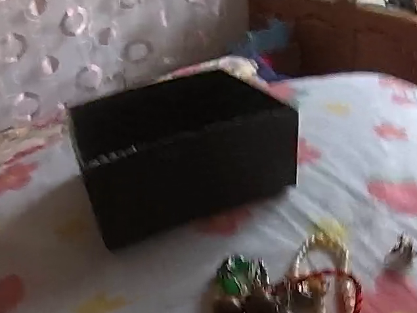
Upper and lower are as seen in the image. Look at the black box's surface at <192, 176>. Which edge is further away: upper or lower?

the lower edge

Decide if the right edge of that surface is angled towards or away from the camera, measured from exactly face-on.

away from the camera

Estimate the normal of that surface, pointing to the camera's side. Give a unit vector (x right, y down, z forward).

(0.37, 0.39, -0.84)

